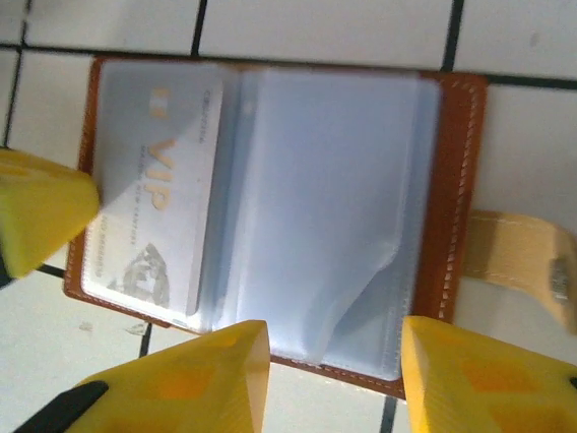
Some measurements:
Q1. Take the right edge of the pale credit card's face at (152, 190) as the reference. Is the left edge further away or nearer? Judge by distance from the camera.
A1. further away

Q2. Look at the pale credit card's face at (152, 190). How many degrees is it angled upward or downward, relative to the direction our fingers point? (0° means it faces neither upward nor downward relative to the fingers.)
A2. up by 28 deg

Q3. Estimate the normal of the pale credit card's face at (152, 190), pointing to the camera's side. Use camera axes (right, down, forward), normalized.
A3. (-0.45, 0.03, -0.89)

